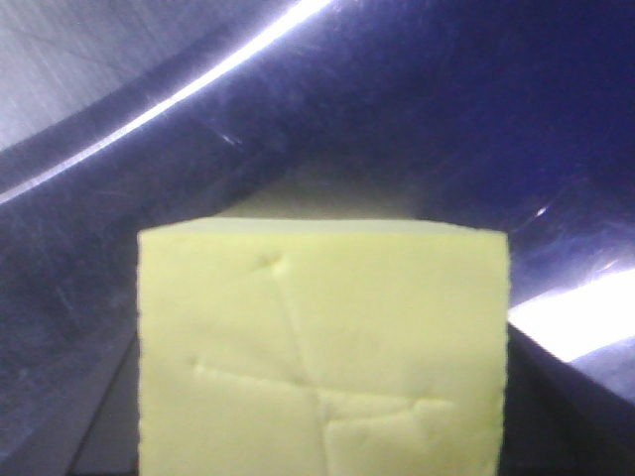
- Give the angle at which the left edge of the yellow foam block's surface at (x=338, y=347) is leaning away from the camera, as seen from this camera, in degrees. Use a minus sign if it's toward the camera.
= 0
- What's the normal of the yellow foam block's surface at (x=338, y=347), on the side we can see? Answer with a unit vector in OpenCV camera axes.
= x=-0.05, y=-0.05, z=-1.00
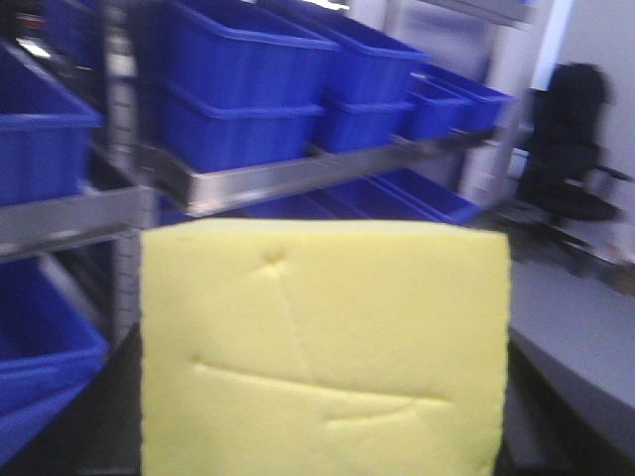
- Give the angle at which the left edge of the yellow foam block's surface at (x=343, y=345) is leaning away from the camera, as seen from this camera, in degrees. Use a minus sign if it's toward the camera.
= -6
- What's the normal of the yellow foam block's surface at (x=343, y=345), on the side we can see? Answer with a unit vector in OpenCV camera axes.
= x=0.04, y=0.08, z=-1.00
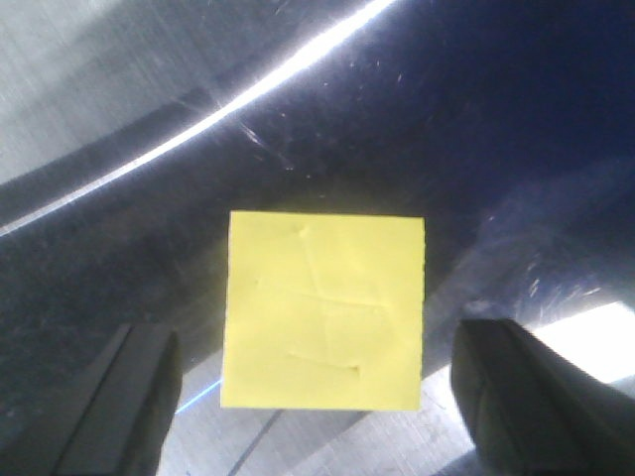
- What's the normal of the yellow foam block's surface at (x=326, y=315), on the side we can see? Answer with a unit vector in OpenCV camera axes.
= x=0.08, y=-0.10, z=-0.99
